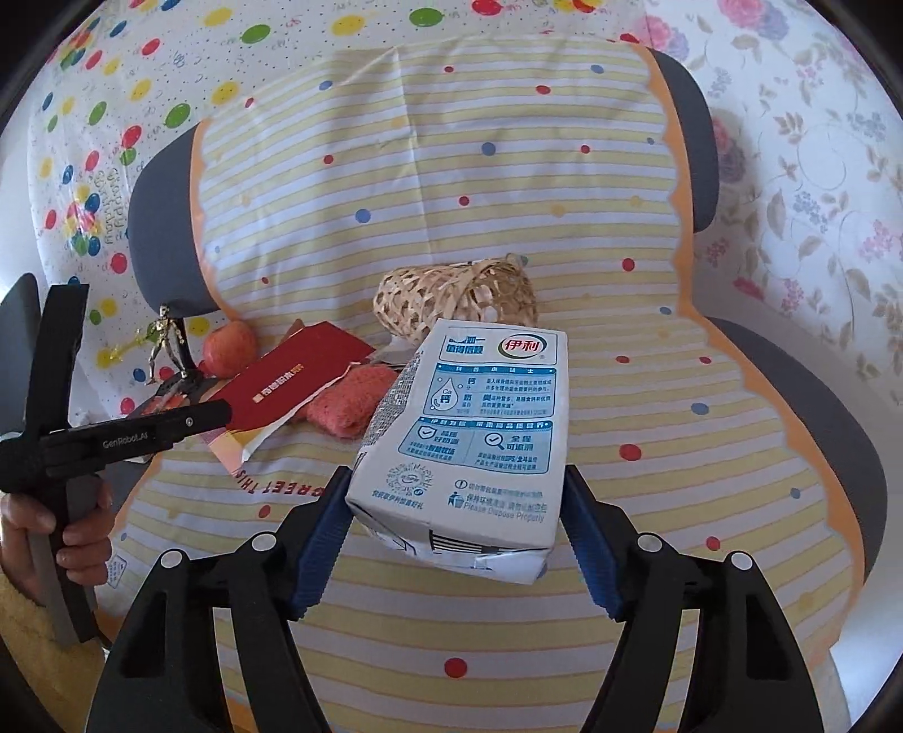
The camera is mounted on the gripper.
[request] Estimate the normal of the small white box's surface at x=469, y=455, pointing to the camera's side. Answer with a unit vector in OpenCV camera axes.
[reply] x=-0.11, y=-0.78, z=-0.62
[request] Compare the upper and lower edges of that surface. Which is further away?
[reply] upper
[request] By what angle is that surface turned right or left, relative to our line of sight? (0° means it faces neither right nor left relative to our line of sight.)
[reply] 5 degrees left
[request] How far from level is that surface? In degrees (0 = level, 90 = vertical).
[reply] 6 degrees
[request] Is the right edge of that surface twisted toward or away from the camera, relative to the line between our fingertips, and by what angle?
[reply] 6 degrees toward
